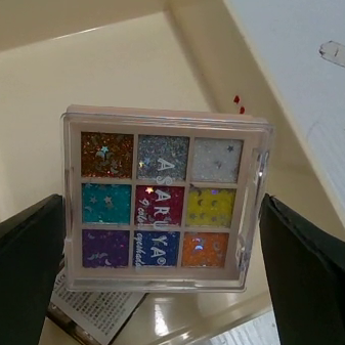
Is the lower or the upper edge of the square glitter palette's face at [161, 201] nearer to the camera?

Upper.

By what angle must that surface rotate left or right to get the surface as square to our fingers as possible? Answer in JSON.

{"turn": "left", "degrees": 6}

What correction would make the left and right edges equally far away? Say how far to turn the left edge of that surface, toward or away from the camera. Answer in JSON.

{"turn": "away", "degrees": 3}

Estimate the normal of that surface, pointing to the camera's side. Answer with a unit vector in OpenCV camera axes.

x=0.07, y=0.34, z=-0.94

